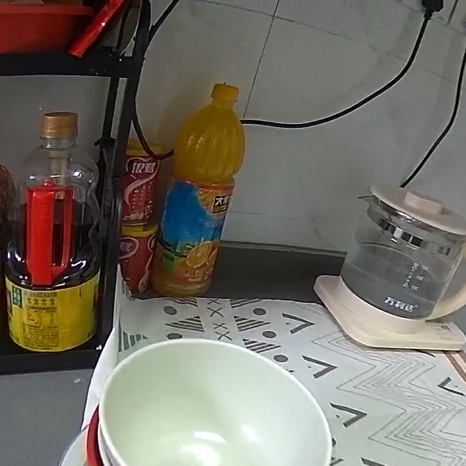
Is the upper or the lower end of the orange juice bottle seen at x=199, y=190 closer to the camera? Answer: upper
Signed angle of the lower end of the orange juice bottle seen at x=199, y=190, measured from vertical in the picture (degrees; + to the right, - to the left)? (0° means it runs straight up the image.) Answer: -13
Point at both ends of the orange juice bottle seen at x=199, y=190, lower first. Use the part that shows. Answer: x=177, y=298 and x=226, y=84
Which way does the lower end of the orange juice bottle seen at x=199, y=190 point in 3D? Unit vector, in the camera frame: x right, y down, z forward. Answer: (-0.22, 0.93, 0.31)
